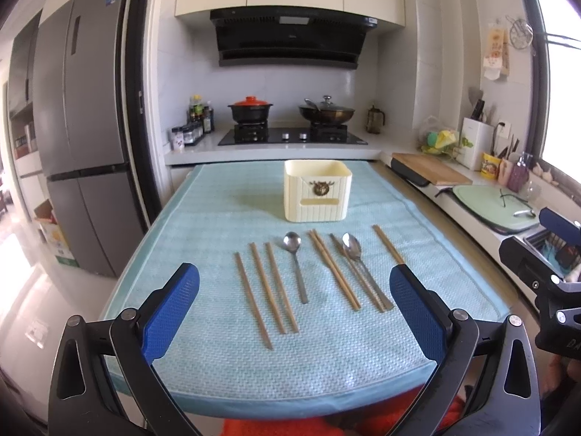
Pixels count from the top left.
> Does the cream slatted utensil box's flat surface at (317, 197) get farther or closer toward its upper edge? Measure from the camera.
closer
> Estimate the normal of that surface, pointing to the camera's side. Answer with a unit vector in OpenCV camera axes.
[0.06, 0.54, -0.84]
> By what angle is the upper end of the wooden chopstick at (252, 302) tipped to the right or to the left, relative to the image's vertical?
left by 20 degrees
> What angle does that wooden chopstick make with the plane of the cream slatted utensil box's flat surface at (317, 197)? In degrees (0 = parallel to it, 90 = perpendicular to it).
72 degrees
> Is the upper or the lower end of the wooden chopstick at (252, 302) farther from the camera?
upper
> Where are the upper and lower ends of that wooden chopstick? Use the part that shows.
(236, 252) and (271, 350)
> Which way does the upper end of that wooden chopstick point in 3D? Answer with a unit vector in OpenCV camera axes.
[-0.37, -0.48, 0.79]
